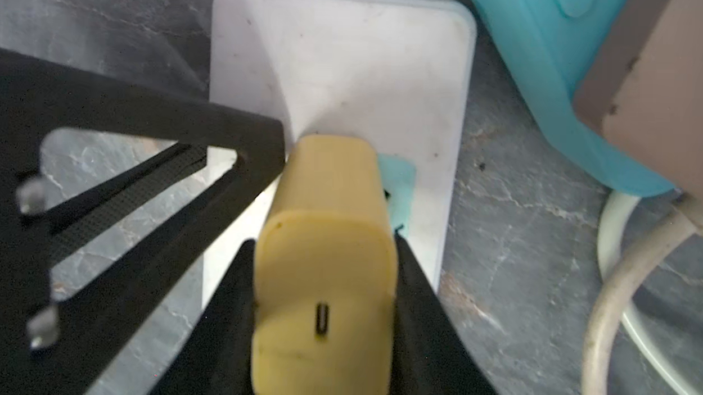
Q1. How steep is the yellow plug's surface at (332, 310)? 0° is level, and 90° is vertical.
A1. 9 deg

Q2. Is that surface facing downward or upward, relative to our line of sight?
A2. Downward

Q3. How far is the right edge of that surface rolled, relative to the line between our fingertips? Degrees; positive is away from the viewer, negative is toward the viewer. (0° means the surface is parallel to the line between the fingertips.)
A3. -3

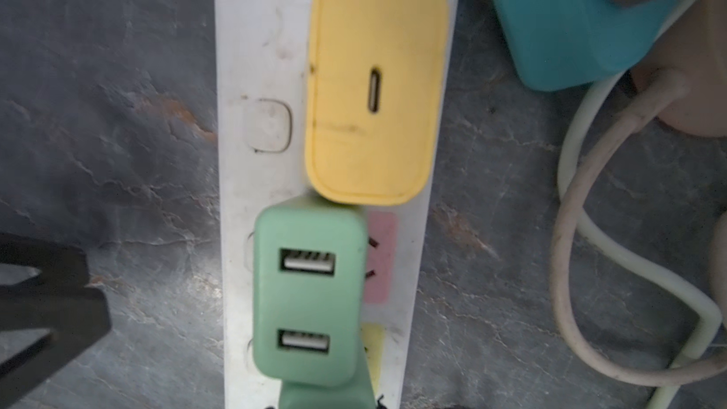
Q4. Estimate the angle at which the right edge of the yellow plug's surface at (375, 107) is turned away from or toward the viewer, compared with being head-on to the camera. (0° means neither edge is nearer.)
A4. Away from the viewer by 11 deg

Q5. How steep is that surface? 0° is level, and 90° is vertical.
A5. 6 deg

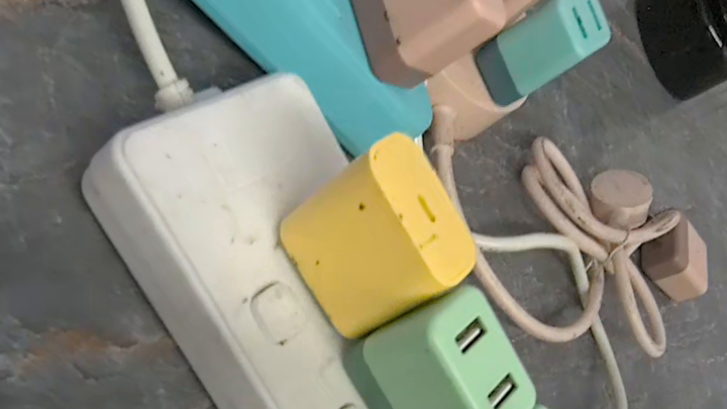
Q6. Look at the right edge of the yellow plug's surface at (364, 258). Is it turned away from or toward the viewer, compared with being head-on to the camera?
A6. Toward the viewer

